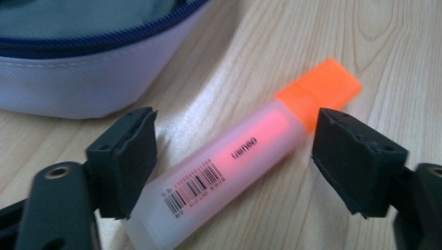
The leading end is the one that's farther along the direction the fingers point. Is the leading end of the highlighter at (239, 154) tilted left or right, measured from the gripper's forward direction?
right
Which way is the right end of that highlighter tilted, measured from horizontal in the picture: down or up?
up
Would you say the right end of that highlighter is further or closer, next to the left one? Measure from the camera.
further
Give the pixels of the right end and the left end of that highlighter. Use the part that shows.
(344, 67) and (131, 242)
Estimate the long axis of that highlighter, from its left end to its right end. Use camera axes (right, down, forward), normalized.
x=0.77, y=-0.57, z=0.29
